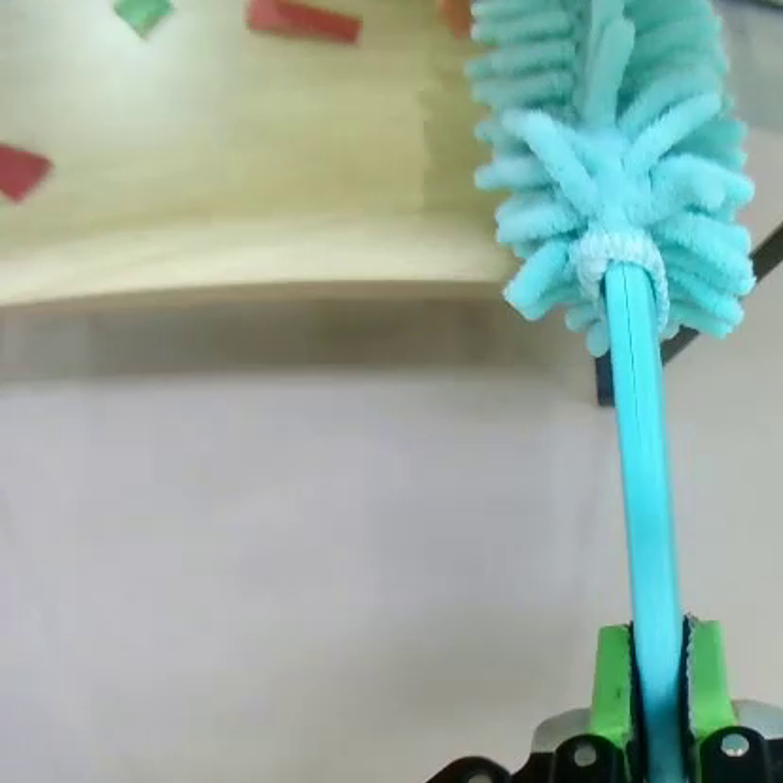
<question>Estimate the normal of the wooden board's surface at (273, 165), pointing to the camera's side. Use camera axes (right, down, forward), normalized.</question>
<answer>(-0.05, -0.25, -0.97)</answer>
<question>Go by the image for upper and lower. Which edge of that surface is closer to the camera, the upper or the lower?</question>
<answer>lower</answer>
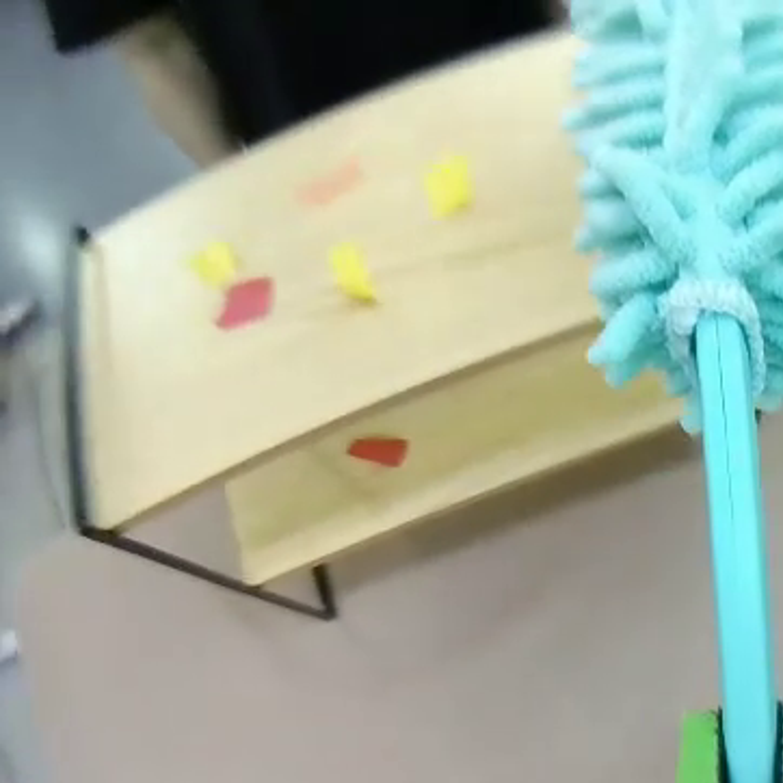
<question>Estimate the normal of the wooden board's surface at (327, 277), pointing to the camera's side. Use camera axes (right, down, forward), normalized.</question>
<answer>(-0.30, -0.38, -0.87)</answer>
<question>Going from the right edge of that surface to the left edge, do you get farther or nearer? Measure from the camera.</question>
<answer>farther</answer>
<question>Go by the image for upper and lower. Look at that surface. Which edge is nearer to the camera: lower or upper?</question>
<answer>lower</answer>
